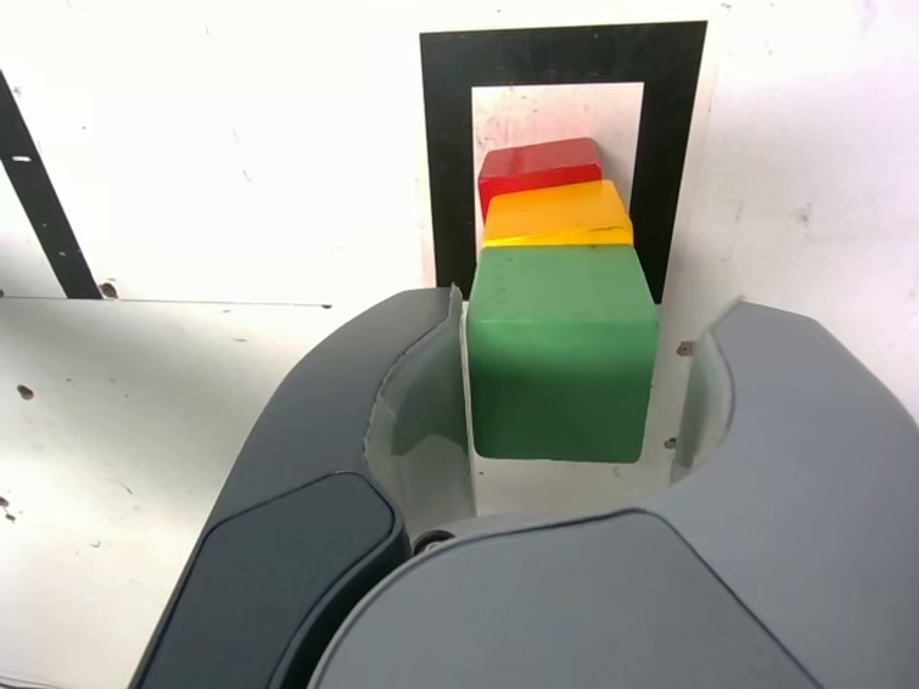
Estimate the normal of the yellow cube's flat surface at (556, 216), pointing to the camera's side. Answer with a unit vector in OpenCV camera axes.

x=-0.17, y=-0.82, z=-0.55

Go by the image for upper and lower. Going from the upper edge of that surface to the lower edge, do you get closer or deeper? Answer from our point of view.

closer

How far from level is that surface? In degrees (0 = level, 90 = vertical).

87°

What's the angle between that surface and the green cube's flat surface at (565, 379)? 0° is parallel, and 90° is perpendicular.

78°

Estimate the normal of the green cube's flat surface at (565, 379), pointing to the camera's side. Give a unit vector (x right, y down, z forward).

x=-0.12, y=0.38, z=-0.92

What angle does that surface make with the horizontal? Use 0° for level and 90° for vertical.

10°

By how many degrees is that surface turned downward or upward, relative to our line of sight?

26° downward

